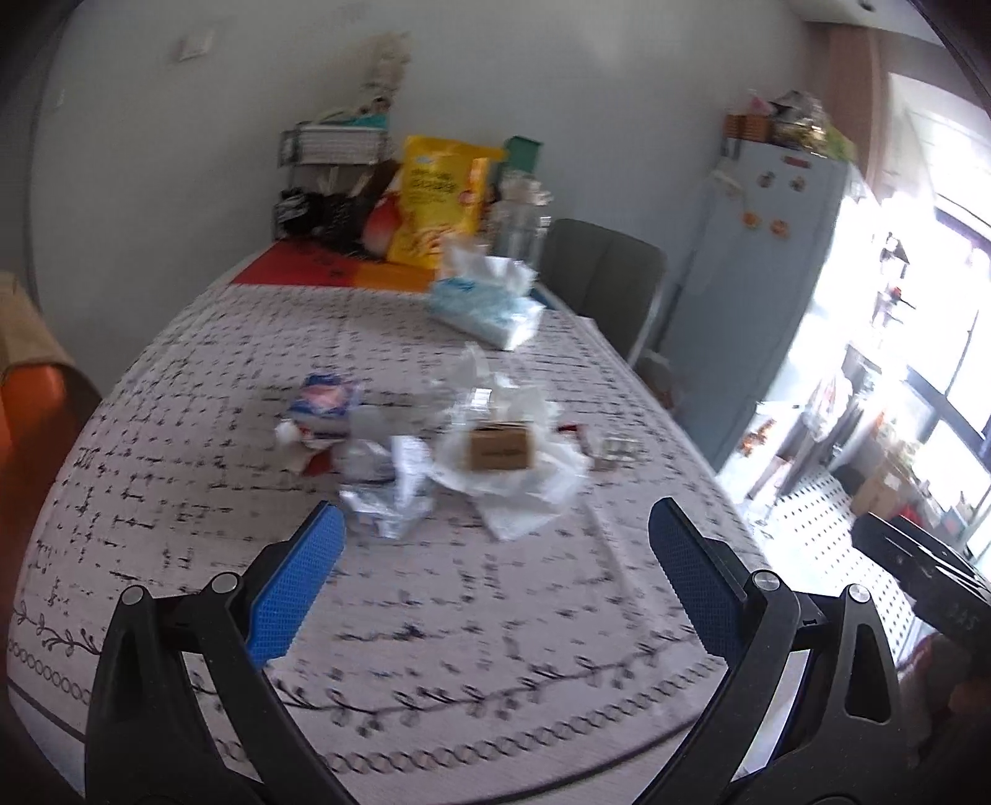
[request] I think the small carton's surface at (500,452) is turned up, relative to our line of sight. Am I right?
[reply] No.
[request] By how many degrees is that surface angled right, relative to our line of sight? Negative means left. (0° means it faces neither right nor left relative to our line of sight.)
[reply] -1
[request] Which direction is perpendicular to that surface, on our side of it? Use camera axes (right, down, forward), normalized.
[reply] x=-0.03, y=0.12, z=-0.99
